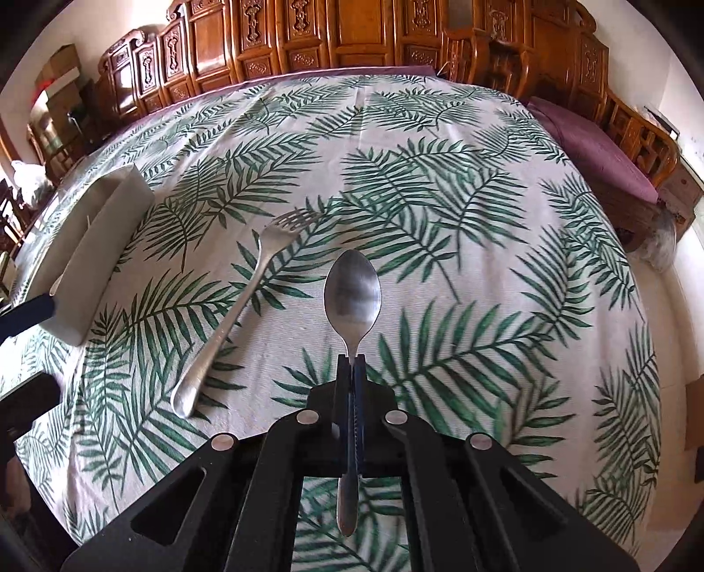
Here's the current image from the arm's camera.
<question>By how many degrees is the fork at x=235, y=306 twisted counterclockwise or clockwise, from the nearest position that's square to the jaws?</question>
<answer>30 deg CW.</answer>
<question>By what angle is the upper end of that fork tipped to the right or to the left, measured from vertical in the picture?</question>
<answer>30 deg right.</answer>
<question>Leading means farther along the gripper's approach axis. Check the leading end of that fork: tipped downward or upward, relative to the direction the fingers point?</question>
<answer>Up.</answer>
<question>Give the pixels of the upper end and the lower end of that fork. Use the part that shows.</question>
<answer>x=304, y=202 and x=179, y=416</answer>
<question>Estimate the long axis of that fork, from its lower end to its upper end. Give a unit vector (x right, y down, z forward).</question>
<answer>[0.43, -0.83, 0.36]</answer>
